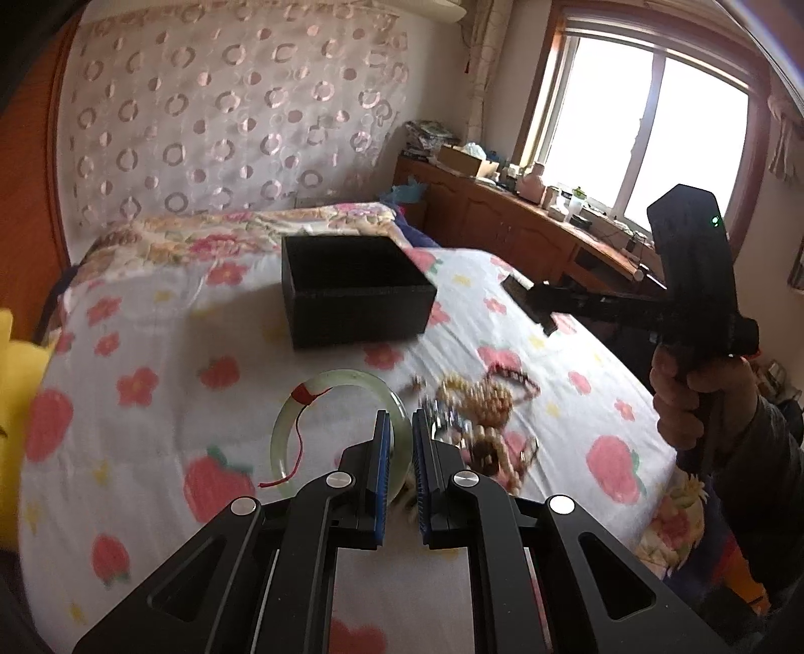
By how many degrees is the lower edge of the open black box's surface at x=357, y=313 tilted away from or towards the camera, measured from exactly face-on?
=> 38° away from the camera
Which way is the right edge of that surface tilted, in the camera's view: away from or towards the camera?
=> away from the camera
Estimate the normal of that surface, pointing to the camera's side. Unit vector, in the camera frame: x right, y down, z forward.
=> (0.38, 0.62, -0.69)
